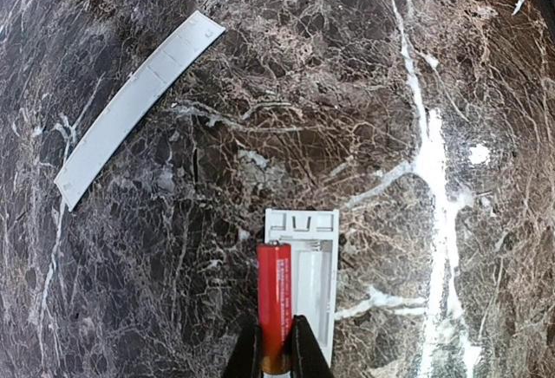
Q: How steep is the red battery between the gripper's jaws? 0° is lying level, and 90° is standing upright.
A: 1°.
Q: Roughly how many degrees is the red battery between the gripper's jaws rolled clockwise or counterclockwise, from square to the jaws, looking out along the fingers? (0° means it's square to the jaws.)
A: 1° CW.
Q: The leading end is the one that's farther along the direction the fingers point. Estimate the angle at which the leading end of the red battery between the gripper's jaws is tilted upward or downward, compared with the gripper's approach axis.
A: 55° up.
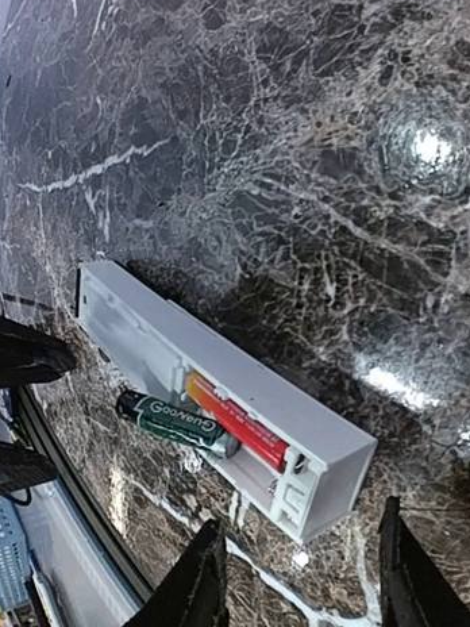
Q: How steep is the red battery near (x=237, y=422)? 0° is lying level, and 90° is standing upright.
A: 1°.
